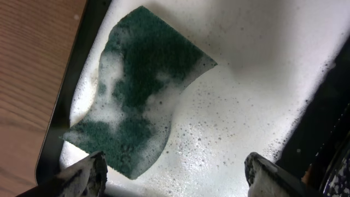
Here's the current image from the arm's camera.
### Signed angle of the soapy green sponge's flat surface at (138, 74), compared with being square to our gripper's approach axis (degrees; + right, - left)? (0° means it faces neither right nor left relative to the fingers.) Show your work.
Normal (right, down, forward): [-0.03, 0.19, -0.98]
Fingers: [0.01, -0.44, 0.90]
Result: -1

